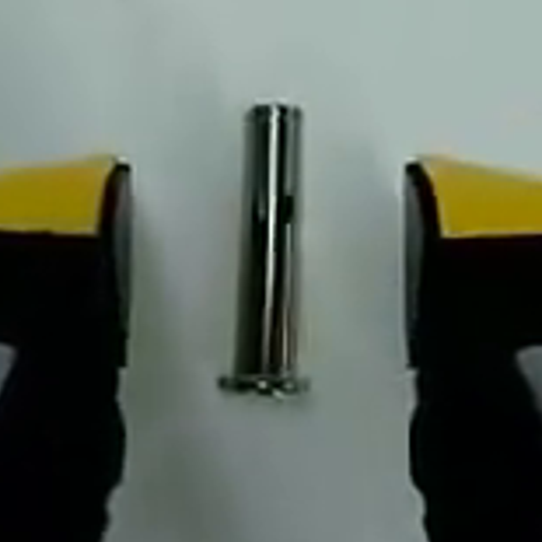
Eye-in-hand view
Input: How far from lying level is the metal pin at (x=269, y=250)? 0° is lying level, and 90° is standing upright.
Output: 0 deg
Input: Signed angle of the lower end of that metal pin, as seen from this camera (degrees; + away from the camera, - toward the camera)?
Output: -3
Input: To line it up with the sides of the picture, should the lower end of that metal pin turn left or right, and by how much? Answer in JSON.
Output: {"turn": "right", "degrees": 1}
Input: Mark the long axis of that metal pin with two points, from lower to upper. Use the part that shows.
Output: (x=264, y=396) and (x=272, y=103)
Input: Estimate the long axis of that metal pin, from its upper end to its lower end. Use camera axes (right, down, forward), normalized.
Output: x=-0.02, y=1.00, z=-0.02
